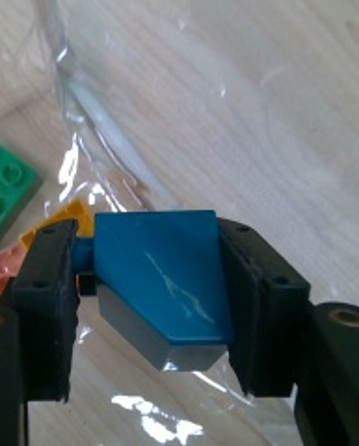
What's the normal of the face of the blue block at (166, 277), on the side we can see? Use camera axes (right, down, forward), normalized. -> x=0.09, y=-0.55, z=-0.83
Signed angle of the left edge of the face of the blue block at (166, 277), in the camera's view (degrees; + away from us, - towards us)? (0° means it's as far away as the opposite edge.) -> -5
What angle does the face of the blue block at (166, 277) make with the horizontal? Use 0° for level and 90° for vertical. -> 27 degrees
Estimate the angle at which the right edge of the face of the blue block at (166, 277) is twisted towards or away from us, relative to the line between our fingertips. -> towards us by 3 degrees
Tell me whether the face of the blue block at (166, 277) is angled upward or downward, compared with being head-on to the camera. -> upward
